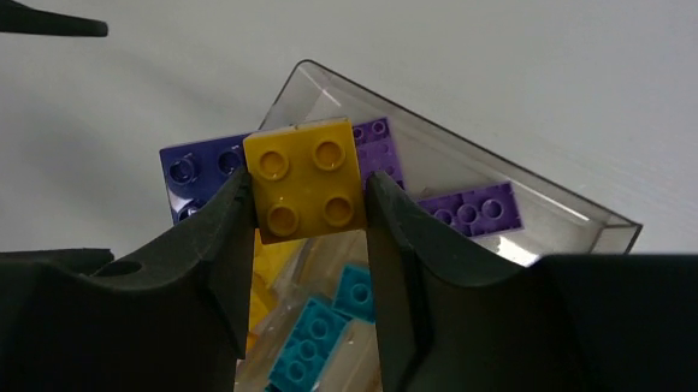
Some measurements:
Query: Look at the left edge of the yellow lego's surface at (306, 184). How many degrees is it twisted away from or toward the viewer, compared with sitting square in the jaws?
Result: 0°
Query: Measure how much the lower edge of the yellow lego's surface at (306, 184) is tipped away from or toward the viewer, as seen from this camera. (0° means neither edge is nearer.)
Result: away by 7°
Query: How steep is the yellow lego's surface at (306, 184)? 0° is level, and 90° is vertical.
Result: 21°
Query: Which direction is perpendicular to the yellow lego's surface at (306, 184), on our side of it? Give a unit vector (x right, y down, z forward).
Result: [0.06, 0.15, -0.99]
